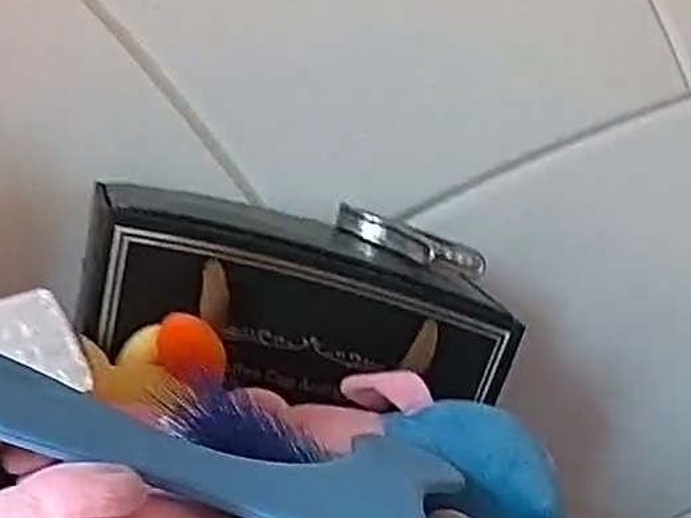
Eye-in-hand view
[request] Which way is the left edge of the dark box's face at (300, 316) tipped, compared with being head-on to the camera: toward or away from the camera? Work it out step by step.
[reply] Normal (right, down, forward): [0.29, 0.15, -0.94]
Result: toward the camera
